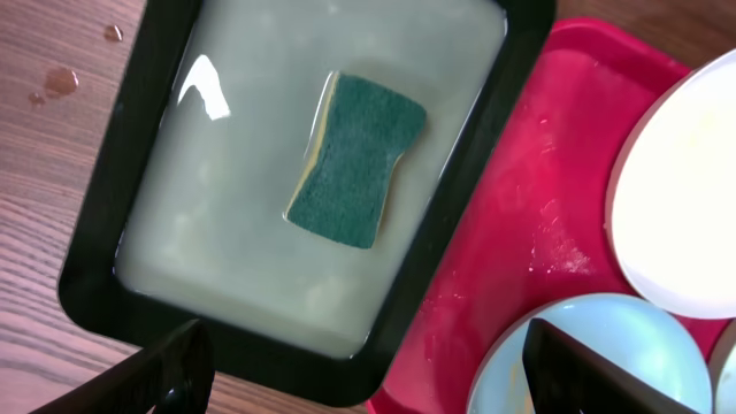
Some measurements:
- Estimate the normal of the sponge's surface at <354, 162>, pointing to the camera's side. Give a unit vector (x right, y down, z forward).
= (0.09, 0.21, -0.97)
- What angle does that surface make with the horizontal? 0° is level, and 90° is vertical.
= 1 deg.
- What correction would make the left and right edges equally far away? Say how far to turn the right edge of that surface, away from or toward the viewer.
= Turn it toward the viewer by 3 deg.
